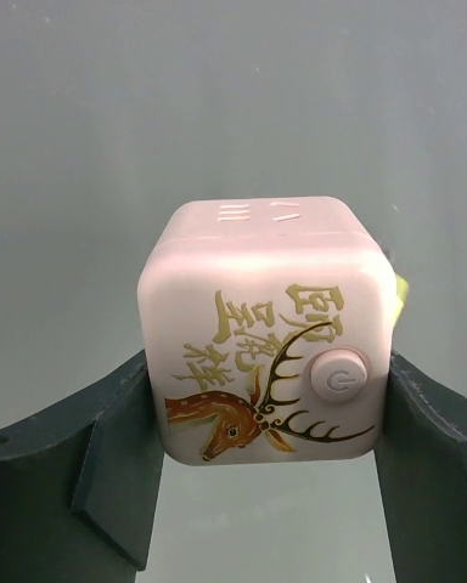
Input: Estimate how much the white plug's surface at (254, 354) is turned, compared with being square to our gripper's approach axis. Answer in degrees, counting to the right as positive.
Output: 4
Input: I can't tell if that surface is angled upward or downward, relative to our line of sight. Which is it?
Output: down
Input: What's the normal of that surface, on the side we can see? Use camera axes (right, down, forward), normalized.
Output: (-0.02, 0.35, -0.94)
